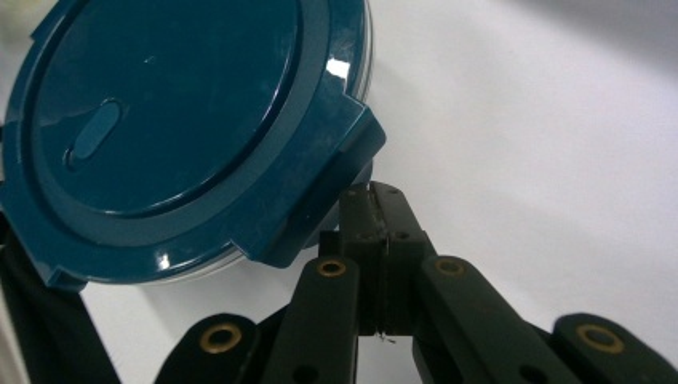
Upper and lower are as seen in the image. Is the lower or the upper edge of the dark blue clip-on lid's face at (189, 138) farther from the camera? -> The upper edge
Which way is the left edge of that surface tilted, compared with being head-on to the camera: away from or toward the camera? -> Away from the camera
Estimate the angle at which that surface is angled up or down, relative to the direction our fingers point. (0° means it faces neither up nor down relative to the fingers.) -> Up by 30°
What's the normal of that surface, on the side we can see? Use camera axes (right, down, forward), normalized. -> (-0.24, -0.21, -0.95)
